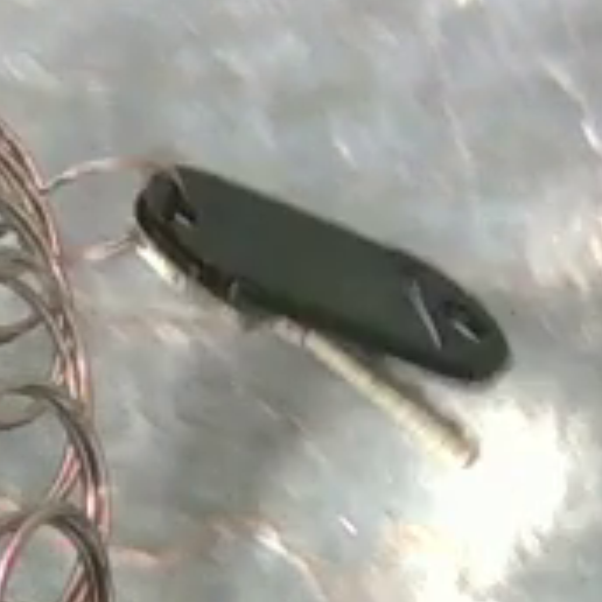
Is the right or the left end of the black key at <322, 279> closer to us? Right
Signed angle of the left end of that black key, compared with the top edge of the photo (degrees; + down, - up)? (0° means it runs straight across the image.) -22
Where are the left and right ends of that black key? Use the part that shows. <134, 202> and <513, 357>
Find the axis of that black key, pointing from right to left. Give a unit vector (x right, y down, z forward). [-0.84, -0.36, 0.41]
